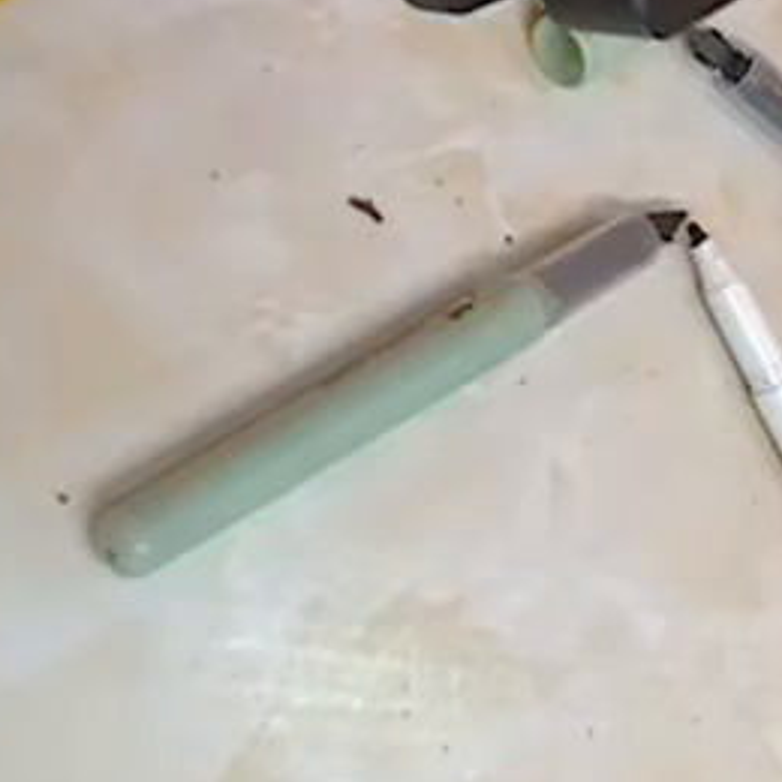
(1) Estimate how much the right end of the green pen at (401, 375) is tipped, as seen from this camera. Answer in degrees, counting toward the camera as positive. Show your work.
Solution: Ends: right (681, 209); left (98, 554)
Axis, left to right (right, down, forward): x=0.75, y=-0.43, z=0.50
Result: -31
